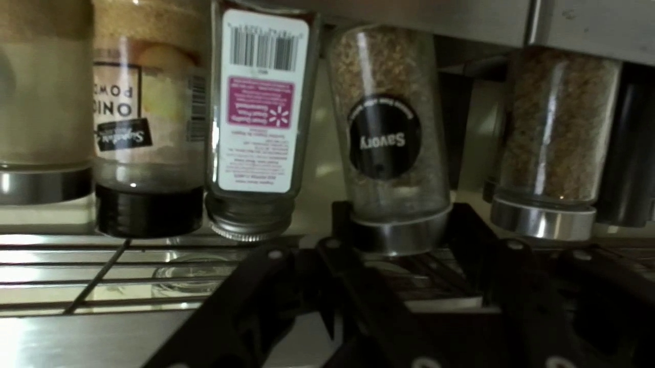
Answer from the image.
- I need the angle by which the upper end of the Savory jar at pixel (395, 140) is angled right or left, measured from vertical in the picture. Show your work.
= Ends: upper (380, 19); lower (408, 254)
Result: left by 7°
